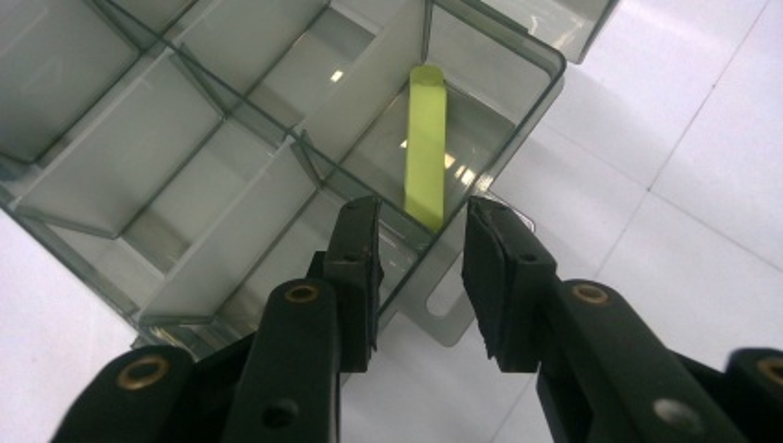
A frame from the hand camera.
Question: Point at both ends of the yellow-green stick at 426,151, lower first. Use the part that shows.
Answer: 424,231 and 428,65

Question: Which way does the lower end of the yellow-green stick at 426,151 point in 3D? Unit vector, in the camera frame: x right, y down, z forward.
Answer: (-0.04, 0.97, -0.24)

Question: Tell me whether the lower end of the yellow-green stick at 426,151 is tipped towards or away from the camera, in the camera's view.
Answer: Towards the camera.

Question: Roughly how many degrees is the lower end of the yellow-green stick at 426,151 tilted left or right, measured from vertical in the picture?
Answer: Left by 1 degree.

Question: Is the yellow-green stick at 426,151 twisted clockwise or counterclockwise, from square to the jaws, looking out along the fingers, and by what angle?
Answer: Clockwise by 3 degrees.

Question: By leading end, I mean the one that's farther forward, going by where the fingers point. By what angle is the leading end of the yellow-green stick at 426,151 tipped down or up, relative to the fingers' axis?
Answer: Up by 58 degrees.

